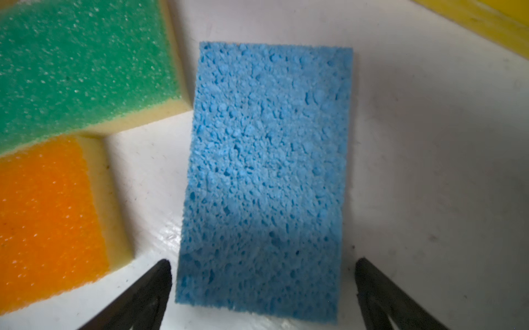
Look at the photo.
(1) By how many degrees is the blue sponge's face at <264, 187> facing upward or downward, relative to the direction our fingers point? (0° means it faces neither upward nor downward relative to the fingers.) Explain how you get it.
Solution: Normal (right, down, forward): x=-0.06, y=-0.03, z=-1.00
Fingers: x=-0.01, y=-0.46, z=0.89
Result: Up by 29 degrees.
